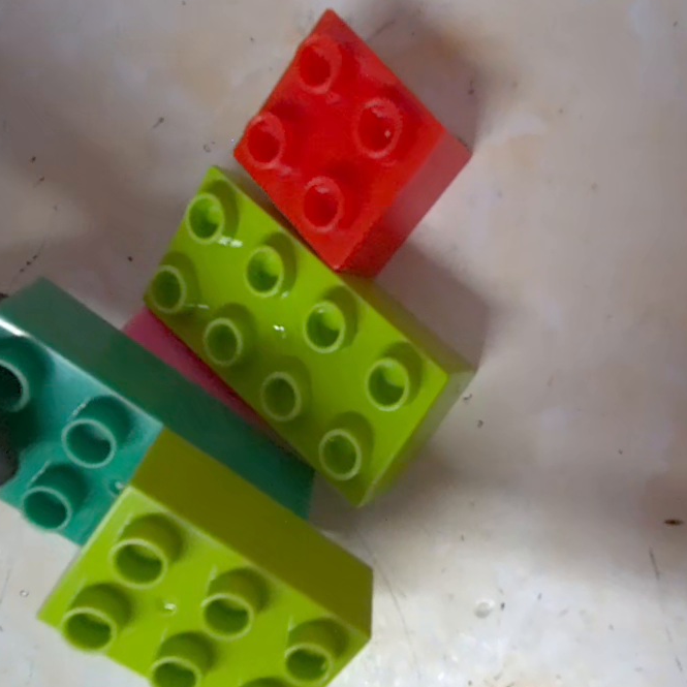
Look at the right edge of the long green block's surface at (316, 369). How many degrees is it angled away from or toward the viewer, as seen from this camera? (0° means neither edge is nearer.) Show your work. Normal (right, down, forward): (-0.40, -0.04, -0.92)
Result: Toward the viewer by 26 deg
